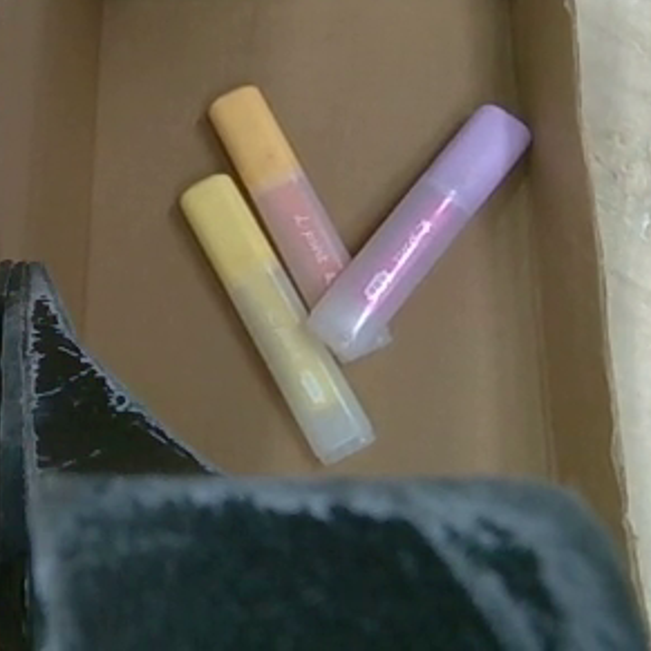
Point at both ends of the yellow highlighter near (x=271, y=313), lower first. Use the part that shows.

(x=348, y=455) and (x=200, y=181)

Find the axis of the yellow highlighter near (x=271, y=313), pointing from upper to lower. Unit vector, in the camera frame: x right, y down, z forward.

(0.47, 0.88, -0.10)

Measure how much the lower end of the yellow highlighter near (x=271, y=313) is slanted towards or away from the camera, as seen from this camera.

8° towards

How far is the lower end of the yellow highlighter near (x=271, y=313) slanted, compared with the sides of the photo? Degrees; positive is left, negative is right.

-28

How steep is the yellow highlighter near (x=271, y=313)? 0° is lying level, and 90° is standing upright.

4°

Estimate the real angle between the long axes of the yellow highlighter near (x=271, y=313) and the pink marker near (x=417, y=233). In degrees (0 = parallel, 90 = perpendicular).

66°

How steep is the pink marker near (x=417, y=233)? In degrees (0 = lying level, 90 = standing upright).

3°

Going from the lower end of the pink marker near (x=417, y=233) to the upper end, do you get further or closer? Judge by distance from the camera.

further

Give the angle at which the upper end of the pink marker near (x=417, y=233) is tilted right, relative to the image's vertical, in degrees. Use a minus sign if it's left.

38

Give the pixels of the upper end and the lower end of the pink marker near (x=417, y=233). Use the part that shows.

(x=511, y=115) and (x=326, y=346)

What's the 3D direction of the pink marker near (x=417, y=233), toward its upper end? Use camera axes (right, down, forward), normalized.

(0.62, -0.77, 0.12)

